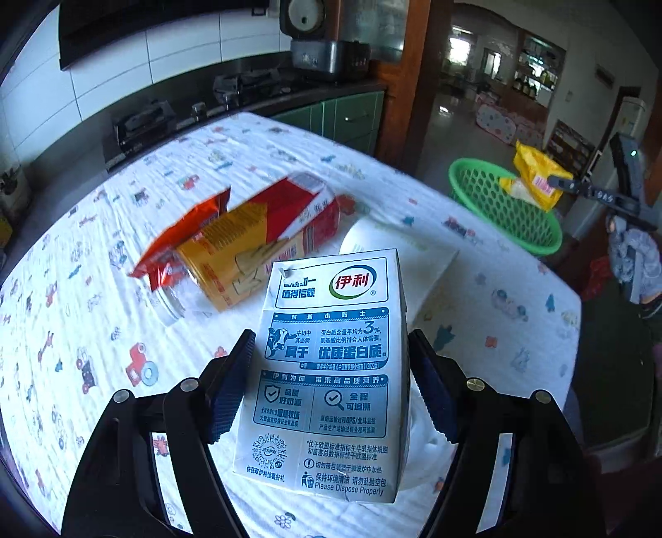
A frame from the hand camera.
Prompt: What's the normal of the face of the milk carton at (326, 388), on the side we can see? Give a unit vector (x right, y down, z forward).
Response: x=-0.25, y=-0.64, z=-0.73

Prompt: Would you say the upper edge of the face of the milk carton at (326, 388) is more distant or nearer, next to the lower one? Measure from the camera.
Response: More distant

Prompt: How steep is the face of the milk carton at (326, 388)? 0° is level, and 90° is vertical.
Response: 18°

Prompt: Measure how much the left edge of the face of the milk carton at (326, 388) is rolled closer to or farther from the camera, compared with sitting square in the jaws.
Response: Farther from the camera by 15°

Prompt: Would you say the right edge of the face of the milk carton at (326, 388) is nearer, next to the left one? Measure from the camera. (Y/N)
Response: Y

